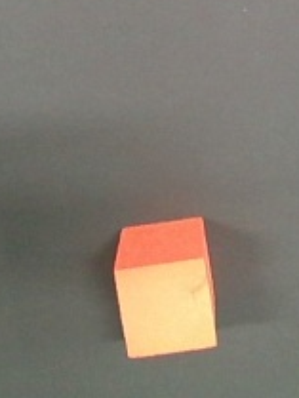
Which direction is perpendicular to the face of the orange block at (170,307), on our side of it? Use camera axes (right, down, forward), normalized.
(-0.03, 0.39, -0.92)

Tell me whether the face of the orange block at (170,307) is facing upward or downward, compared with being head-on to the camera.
down

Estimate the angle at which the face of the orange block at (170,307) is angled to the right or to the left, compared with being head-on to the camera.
0°

